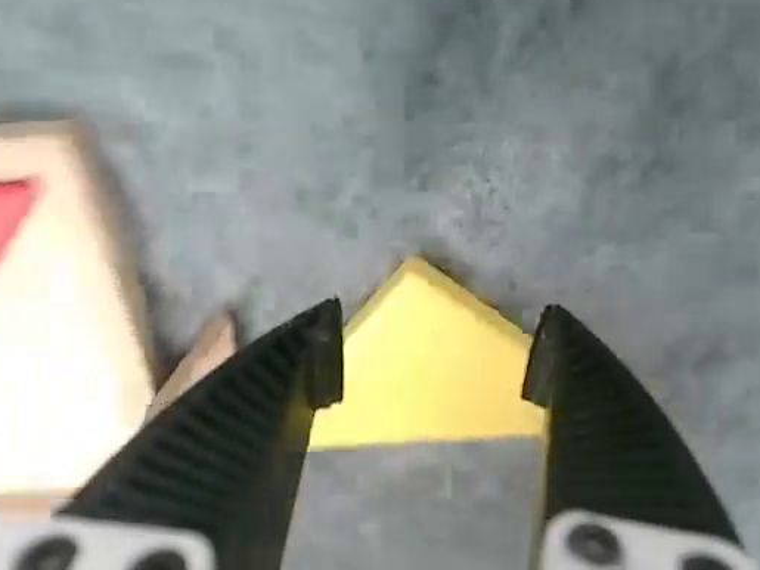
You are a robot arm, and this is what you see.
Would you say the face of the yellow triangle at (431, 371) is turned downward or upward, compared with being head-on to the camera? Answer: down
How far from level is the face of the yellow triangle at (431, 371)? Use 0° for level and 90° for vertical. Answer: 1 degree
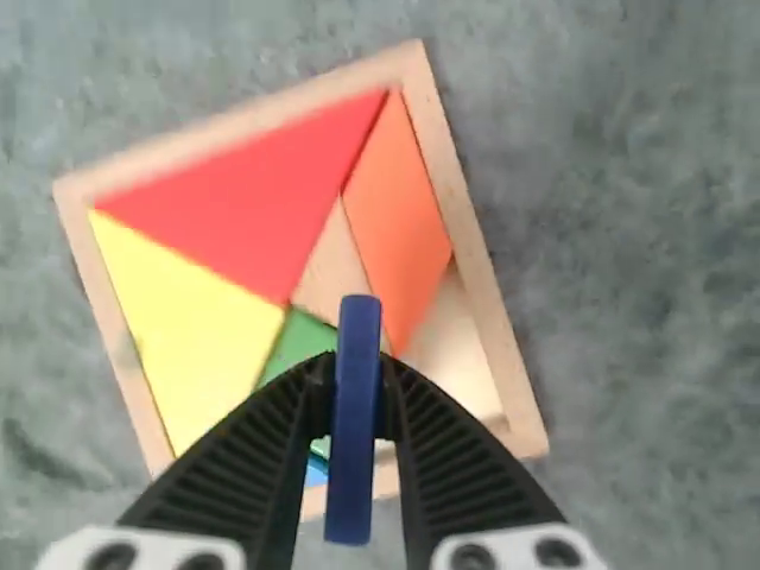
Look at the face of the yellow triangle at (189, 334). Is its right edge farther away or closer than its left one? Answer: closer
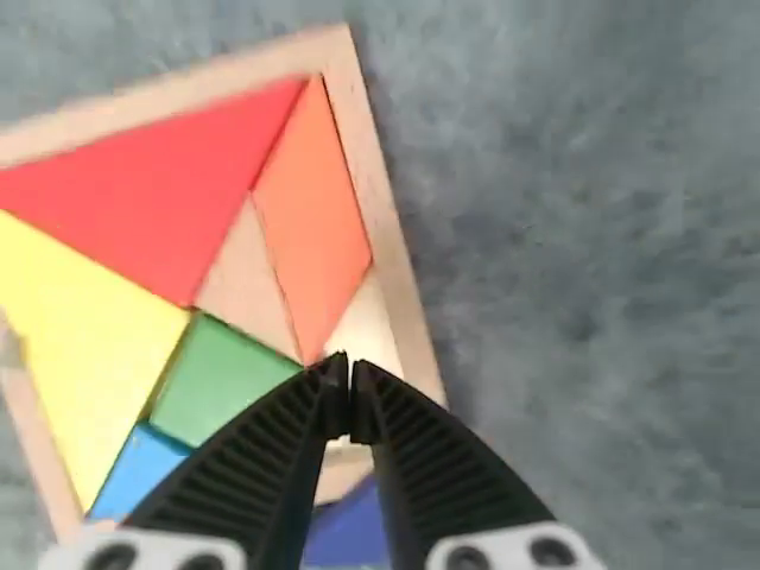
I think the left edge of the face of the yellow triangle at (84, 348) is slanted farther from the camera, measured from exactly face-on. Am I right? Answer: yes
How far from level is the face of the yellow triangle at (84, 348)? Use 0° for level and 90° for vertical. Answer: 1 degree
